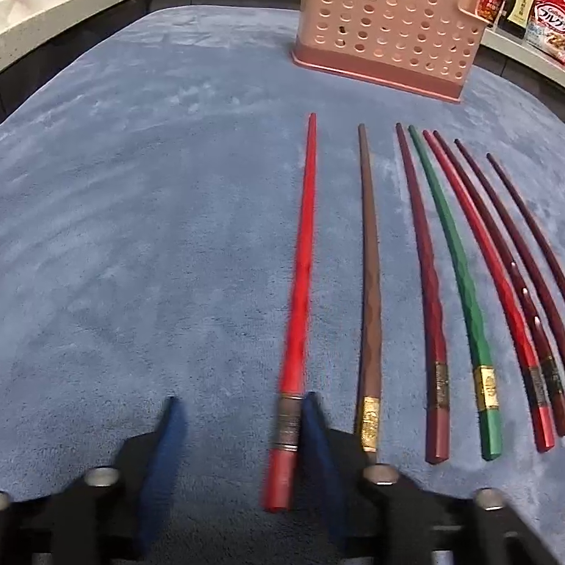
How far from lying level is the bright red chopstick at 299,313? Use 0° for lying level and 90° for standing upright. 0°
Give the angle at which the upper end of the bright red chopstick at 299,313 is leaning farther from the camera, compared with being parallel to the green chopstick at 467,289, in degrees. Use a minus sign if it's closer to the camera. 0
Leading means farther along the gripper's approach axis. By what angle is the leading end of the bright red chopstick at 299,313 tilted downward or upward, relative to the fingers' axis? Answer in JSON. {"direction": "up", "degrees": 41}
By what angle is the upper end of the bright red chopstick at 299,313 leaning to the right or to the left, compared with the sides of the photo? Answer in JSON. {"direction": "right", "degrees": 5}
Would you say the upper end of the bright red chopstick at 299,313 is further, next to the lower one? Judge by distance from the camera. yes
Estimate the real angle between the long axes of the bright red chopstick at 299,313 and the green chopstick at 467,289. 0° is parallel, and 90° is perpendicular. 1°
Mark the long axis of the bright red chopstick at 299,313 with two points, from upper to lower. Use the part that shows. 311,113 and 274,511
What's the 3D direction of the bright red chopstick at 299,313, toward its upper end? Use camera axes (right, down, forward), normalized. [0.10, -0.78, 0.61]
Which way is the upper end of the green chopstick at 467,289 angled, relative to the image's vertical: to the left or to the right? left
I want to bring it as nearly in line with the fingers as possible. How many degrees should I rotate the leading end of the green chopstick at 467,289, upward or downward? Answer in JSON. {"turn": "down", "degrees": 41}
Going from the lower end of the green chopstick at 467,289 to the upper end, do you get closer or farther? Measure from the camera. farther
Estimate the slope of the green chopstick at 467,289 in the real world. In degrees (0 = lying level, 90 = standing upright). 0°
